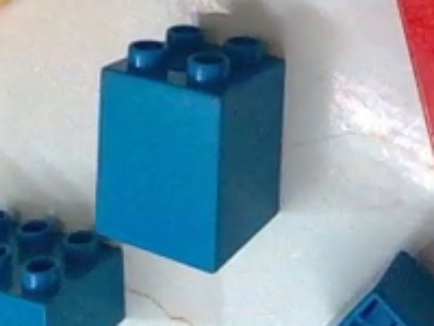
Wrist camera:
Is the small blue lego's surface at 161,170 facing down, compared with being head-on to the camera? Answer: yes
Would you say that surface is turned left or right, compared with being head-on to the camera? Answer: left
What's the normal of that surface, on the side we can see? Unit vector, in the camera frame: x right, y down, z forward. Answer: x=-0.48, y=0.34, z=-0.81
